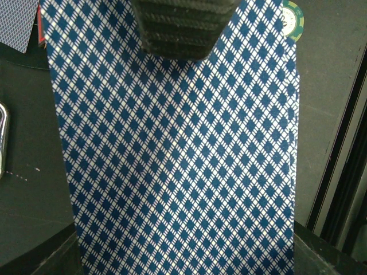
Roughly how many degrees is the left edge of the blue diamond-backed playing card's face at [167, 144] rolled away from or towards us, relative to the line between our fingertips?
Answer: 0 degrees
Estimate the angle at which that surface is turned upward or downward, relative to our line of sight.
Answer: 11 degrees down
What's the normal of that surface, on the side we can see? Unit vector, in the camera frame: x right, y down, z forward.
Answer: [-0.01, 0.16, -0.99]
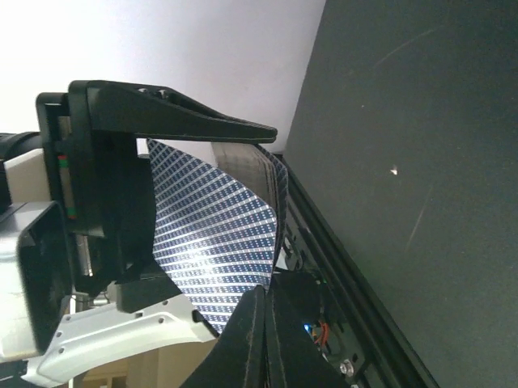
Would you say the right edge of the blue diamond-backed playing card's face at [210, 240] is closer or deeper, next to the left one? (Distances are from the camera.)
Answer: closer
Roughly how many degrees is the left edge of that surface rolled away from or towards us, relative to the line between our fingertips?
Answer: 37 degrees away
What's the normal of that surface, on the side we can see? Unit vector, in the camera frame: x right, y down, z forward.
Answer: [-0.61, 0.01, -0.79]
